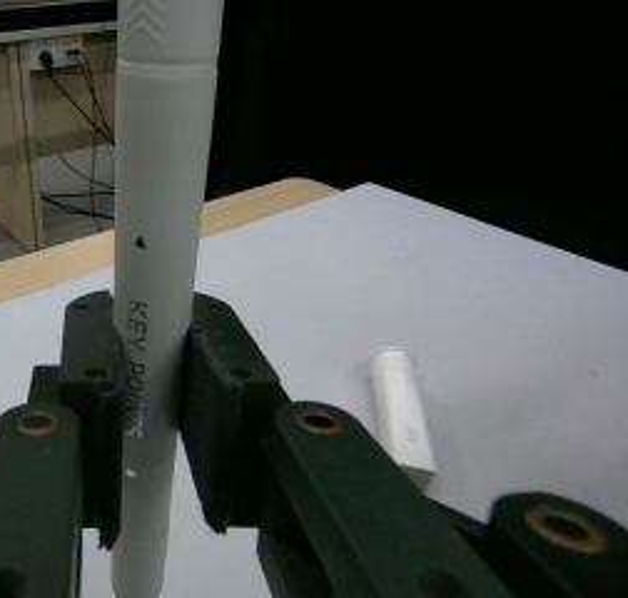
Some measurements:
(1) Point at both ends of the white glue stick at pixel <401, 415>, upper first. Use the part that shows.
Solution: <384, 348> and <420, 487>
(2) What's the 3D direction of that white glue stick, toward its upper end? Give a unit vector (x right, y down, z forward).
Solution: (-0.05, -0.55, 0.83)
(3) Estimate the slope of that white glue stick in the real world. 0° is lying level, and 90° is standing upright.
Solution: 1°.
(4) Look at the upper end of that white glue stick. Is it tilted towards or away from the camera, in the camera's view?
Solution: Away.
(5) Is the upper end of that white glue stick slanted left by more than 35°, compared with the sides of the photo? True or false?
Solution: False.
